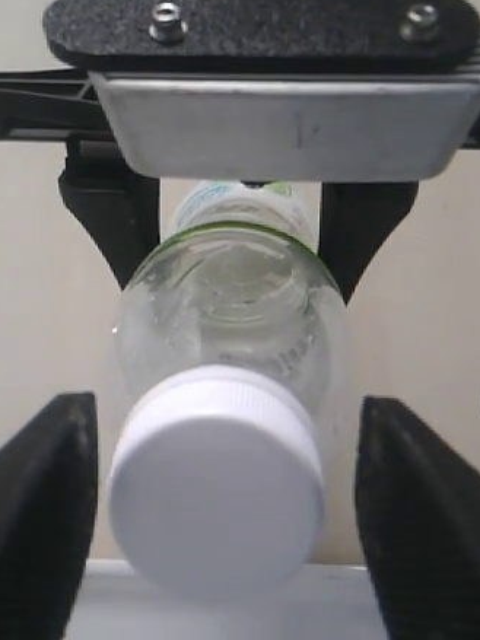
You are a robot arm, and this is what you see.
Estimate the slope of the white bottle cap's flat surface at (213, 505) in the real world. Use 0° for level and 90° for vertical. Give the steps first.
Normal (right, down, forward): [-0.19, 0.19, -0.96]
Up: [-0.17, -0.04, -0.98]
Result: 13°
